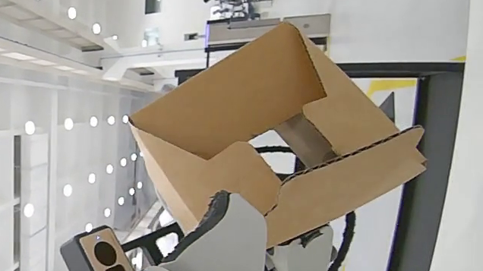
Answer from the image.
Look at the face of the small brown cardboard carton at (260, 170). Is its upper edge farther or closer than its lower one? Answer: farther
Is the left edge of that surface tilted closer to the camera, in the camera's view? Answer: yes
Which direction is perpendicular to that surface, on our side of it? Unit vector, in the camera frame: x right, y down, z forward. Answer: x=0.16, y=-0.32, z=-0.93
